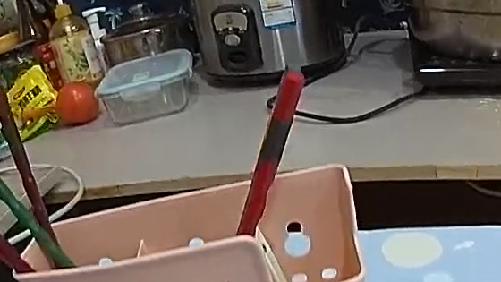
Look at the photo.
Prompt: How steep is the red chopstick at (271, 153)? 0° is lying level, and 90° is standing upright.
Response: 63 deg

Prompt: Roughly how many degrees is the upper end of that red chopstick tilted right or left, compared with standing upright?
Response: 27 deg right

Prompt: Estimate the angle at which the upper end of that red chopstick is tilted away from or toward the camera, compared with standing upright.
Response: 2 deg toward the camera

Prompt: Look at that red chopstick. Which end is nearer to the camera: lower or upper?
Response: the upper end

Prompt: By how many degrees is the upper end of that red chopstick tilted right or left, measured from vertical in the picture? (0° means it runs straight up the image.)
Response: 17 deg right

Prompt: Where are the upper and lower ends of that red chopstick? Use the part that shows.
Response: (297, 70) and (245, 236)

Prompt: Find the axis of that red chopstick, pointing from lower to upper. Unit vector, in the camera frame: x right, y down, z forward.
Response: (0.26, -0.90, -0.35)

